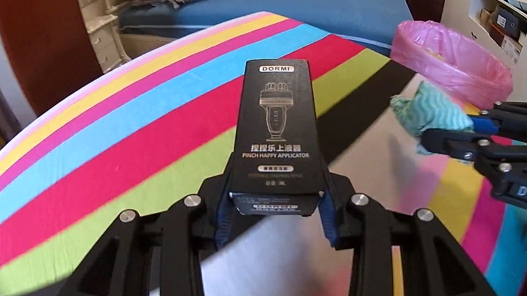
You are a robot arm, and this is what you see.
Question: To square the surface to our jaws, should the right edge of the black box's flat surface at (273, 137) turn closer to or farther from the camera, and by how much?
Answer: 0 deg

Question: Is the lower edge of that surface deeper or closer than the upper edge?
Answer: Closer

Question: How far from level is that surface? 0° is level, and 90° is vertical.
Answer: 11 deg

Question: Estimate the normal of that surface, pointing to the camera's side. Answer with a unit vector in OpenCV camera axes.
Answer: (-0.03, -0.48, -0.88)

